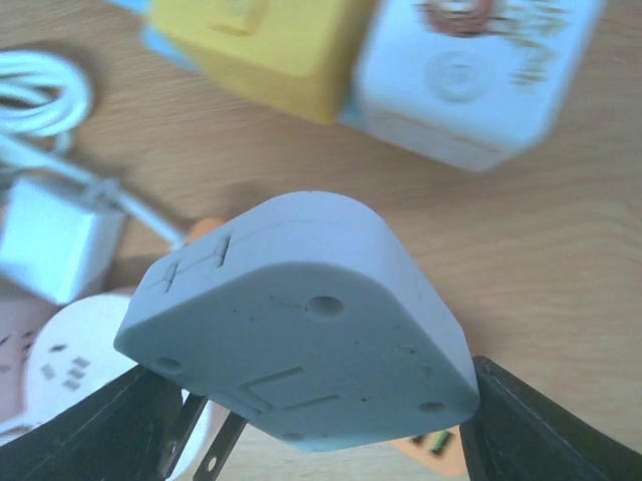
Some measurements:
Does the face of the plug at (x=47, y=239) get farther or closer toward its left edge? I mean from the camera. farther
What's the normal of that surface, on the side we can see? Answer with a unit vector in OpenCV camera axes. (-0.15, 0.09, -0.99)
